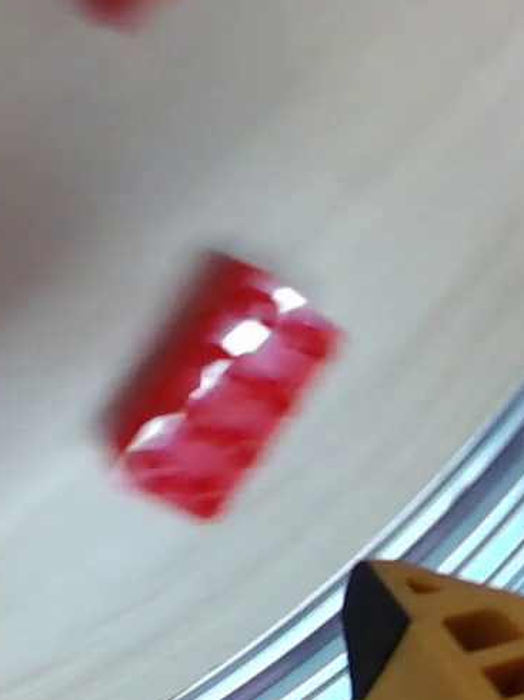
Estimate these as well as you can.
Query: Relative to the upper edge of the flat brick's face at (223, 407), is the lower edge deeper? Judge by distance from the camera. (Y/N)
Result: Y
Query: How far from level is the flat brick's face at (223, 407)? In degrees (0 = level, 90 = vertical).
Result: 5 degrees.
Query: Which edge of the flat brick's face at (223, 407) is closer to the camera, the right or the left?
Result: The left edge.
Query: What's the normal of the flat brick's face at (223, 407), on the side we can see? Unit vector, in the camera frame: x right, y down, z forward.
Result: [0.35, 0.22, -0.91]
